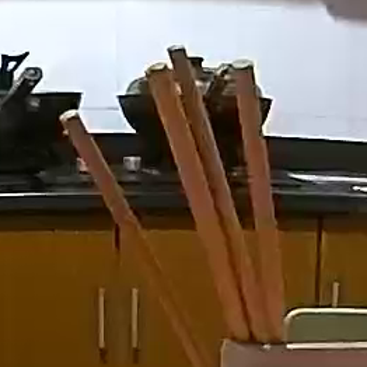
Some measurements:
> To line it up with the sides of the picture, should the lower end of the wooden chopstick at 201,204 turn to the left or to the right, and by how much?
Turn it to the left by 17 degrees
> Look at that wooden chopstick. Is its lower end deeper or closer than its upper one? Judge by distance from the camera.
Deeper
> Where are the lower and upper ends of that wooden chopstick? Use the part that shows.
243,343 and 156,66
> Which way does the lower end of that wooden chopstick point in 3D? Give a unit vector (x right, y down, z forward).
(0.28, 0.90, 0.32)
